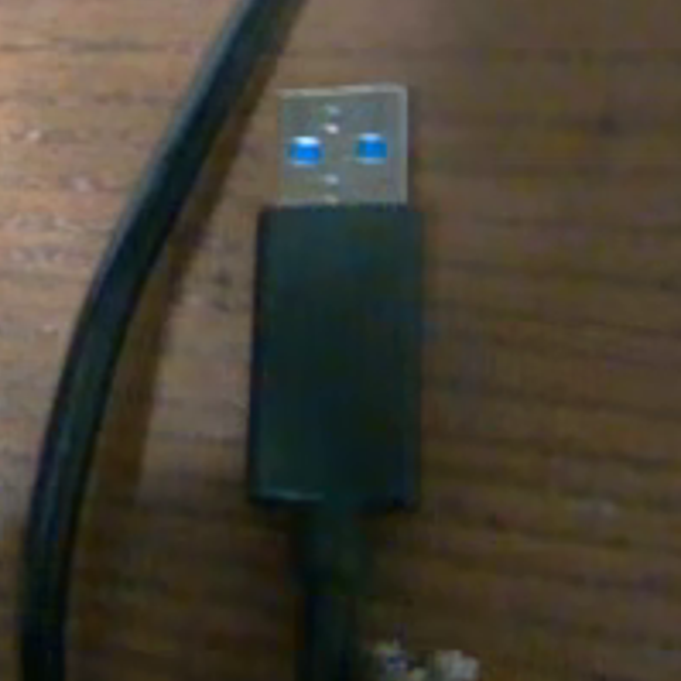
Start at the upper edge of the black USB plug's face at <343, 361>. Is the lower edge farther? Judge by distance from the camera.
no
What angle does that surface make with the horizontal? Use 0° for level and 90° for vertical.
3 deg
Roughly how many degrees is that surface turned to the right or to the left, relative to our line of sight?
to the right by 5 deg
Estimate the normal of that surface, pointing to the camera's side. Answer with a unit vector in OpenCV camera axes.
[0.07, -0.23, -0.97]
